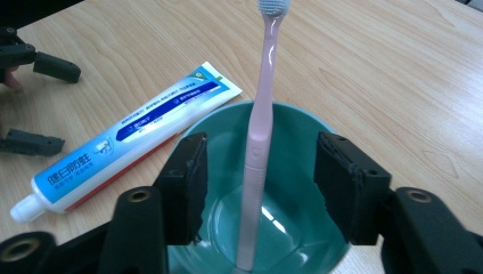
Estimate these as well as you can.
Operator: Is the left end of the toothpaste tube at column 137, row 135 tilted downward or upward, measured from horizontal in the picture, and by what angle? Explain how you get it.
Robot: Ends: left column 15, row 219; right column 228, row 71
Result: down by 35°
